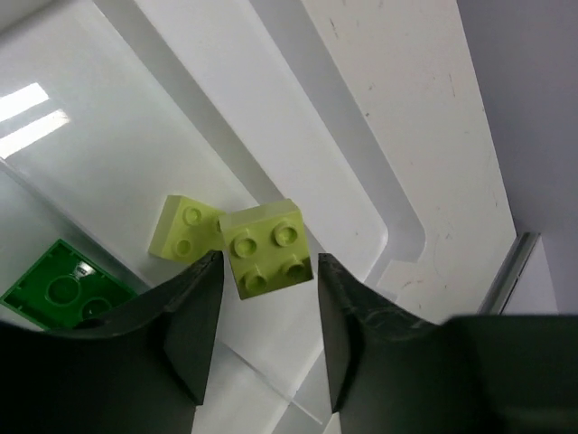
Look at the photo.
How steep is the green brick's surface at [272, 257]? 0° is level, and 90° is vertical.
28 degrees
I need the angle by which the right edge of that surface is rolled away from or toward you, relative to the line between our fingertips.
away by 11 degrees
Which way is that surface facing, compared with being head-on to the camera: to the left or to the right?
right
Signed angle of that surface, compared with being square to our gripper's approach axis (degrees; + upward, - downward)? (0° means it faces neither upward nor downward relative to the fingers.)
42
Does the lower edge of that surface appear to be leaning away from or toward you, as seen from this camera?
away
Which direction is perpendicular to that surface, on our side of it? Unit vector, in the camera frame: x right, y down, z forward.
[0.20, 0.15, -0.97]
